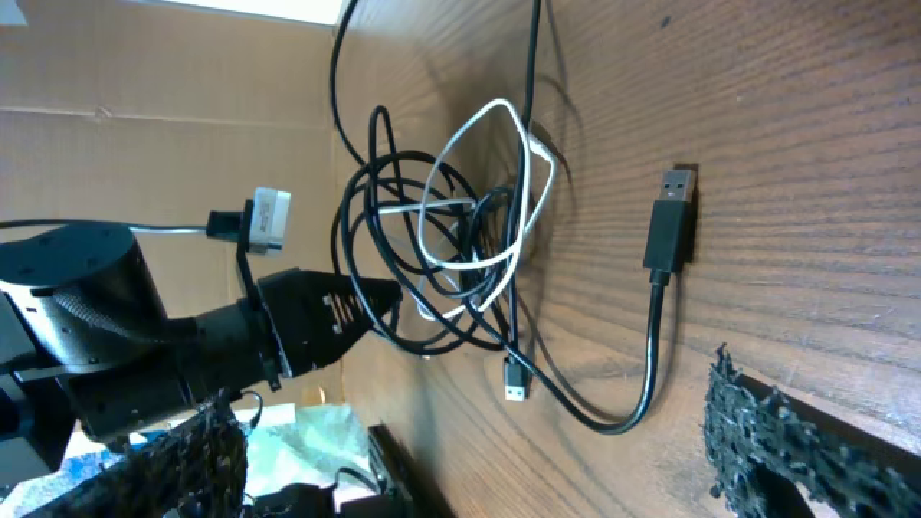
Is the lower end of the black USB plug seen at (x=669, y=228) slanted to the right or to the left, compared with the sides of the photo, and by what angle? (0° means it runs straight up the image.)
To the left by 9 degrees.

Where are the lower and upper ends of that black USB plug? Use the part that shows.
(x=660, y=285) and (x=679, y=169)

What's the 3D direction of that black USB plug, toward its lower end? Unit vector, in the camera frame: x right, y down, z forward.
[-0.15, 0.99, 0.03]

